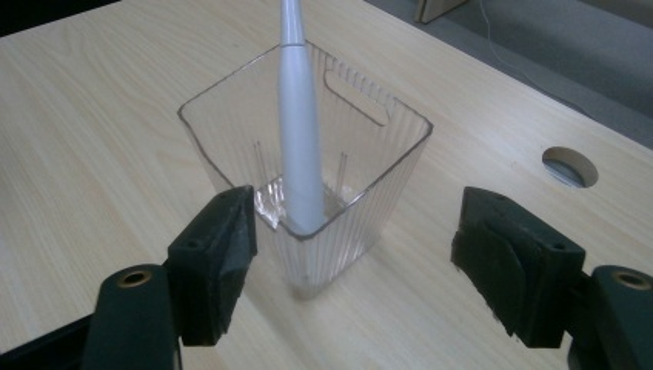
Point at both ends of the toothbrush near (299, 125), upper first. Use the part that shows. (289, 0) and (308, 236)
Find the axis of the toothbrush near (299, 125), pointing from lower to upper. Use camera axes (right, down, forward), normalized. (-0.08, -0.99, -0.11)
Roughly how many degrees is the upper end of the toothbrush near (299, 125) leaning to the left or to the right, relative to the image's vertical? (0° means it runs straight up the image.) 5 degrees to the left
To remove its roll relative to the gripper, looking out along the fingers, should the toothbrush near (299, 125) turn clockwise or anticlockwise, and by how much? turn it 5 degrees clockwise
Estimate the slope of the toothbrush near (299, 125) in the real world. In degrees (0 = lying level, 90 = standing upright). 41 degrees
